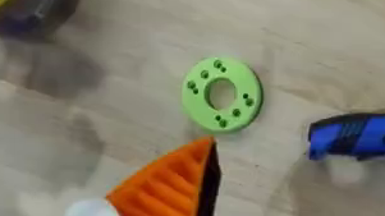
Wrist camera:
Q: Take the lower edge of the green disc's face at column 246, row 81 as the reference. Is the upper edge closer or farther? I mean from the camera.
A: Farther.
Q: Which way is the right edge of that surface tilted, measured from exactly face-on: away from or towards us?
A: Towards us.
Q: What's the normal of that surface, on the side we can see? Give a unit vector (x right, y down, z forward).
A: (-0.24, -0.11, -0.96)
